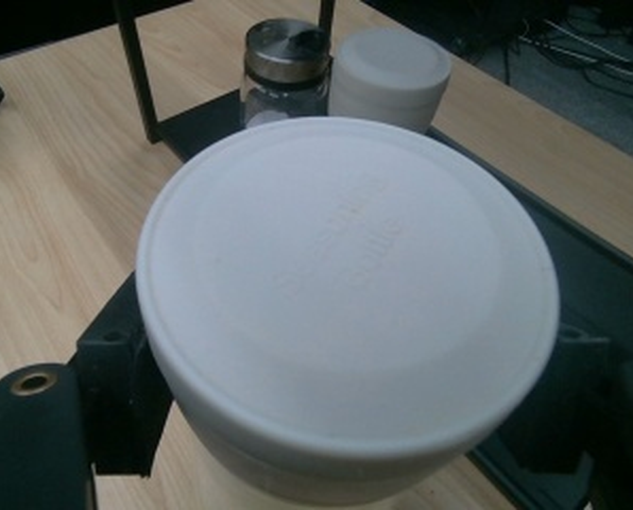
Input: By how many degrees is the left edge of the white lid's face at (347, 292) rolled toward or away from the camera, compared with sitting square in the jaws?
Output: 2 degrees toward the camera.
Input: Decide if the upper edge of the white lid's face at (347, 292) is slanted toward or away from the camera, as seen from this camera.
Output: Away from the camera.
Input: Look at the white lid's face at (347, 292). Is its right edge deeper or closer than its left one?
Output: Deeper.
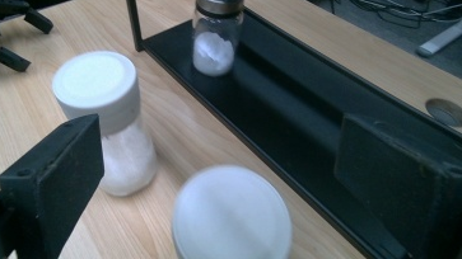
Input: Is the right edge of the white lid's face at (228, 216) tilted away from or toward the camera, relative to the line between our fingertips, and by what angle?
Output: 2 degrees toward the camera.
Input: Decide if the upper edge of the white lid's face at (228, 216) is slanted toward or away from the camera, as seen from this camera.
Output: Away from the camera.
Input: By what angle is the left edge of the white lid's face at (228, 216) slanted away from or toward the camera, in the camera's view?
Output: 5 degrees toward the camera.
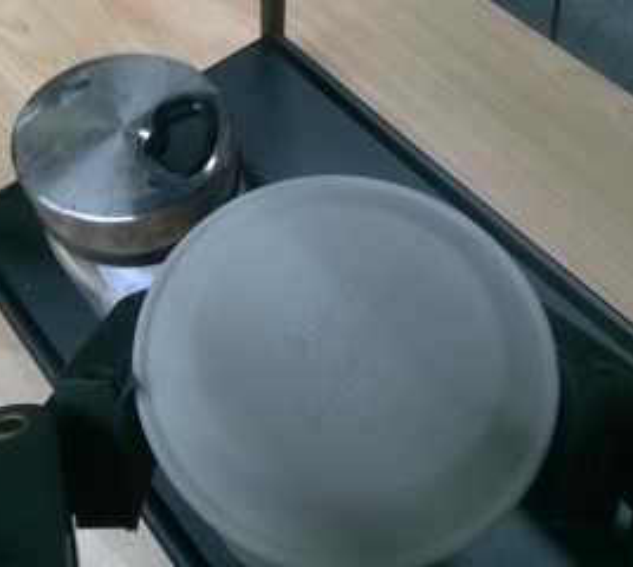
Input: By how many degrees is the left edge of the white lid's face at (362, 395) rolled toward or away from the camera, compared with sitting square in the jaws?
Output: 2 degrees away from the camera.
